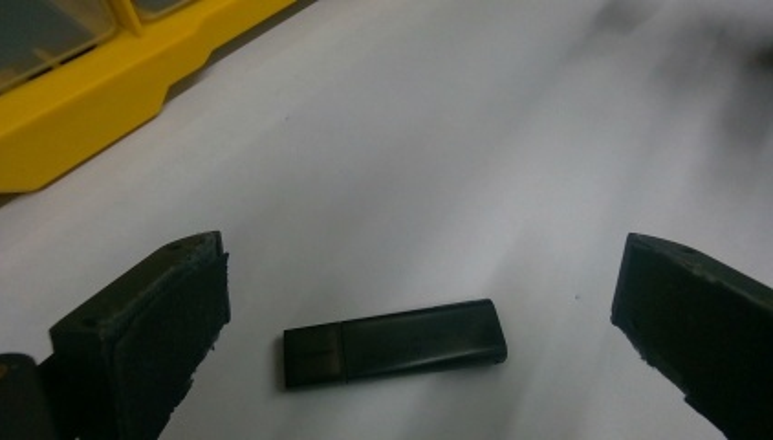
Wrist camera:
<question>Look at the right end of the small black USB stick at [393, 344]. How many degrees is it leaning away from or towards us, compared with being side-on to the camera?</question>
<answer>6° away from us</answer>
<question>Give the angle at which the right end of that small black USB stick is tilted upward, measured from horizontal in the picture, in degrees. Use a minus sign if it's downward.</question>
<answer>8</answer>
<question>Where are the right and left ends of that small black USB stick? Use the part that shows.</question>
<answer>[503, 328] and [283, 360]</answer>
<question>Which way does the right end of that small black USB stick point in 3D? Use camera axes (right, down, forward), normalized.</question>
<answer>[0.99, -0.11, 0.13]</answer>
